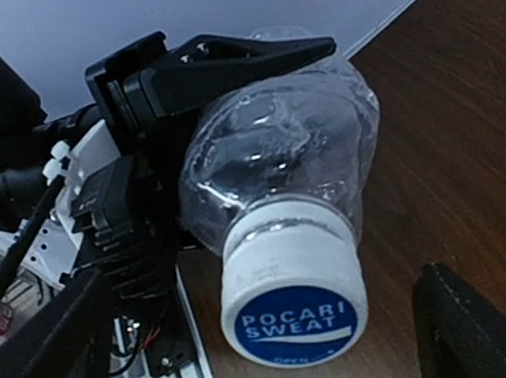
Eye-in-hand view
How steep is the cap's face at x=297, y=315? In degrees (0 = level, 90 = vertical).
63 degrees

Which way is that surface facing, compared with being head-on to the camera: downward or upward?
downward

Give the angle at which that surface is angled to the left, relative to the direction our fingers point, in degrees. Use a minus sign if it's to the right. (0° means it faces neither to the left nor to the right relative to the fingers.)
1

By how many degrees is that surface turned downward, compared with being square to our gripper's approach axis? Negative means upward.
-17

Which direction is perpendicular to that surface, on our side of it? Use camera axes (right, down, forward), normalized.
[-0.03, 0.41, -0.91]

